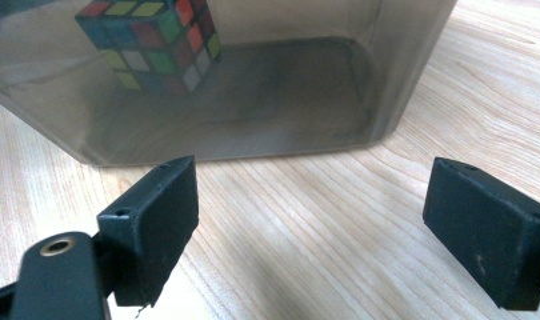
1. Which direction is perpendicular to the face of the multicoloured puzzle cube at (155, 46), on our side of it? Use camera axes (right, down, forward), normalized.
[0.03, 0.84, -0.54]
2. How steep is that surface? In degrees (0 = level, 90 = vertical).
85 degrees
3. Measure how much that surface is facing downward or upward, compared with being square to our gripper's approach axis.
downward by 40 degrees
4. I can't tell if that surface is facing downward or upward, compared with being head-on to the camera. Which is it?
downward
